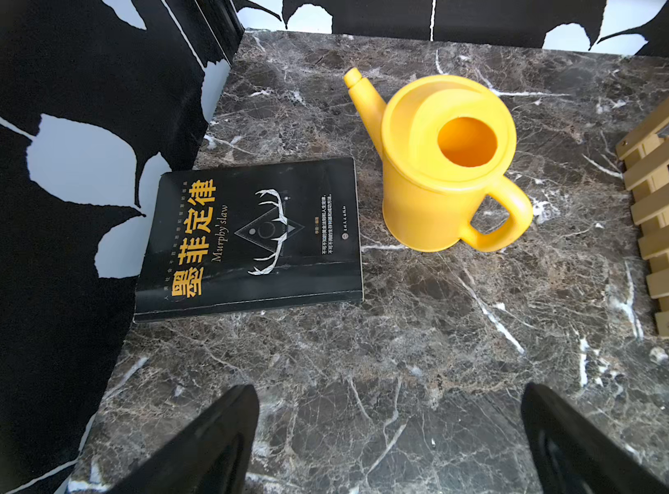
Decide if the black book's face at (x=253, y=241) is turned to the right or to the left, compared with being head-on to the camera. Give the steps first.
Normal (right, down, forward): (-0.17, -0.35, -0.92)
Result: Left
